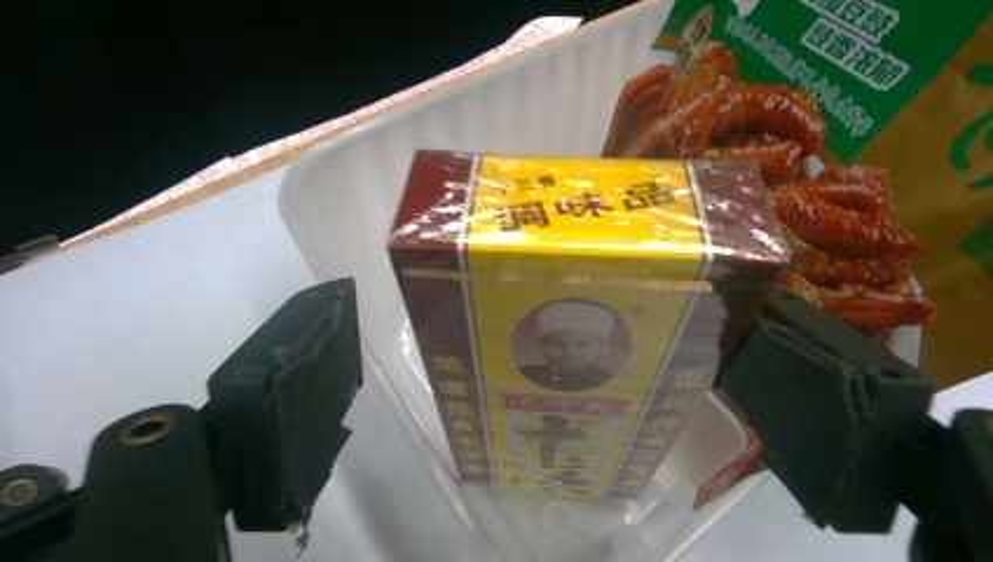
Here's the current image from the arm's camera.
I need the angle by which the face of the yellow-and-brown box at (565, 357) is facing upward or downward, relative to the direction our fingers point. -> 34 degrees down
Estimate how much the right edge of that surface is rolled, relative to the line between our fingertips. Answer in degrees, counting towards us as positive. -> 5
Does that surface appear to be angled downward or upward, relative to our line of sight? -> down
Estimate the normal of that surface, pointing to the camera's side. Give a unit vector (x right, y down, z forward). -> [-0.09, 0.78, -0.62]
